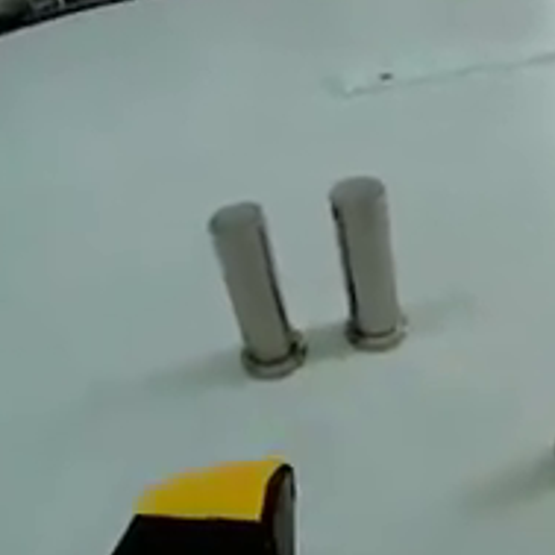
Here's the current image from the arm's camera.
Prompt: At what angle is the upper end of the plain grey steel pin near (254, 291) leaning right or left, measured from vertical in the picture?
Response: left by 16 deg

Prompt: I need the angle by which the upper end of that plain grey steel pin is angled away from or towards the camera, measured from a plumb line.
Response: away from the camera by 1 deg

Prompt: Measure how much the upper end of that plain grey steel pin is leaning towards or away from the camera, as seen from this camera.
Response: towards the camera by 37 deg

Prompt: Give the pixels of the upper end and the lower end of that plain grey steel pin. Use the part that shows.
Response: (231, 204) and (282, 376)

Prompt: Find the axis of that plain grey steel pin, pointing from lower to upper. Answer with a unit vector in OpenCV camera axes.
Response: (-0.20, -0.79, -0.58)

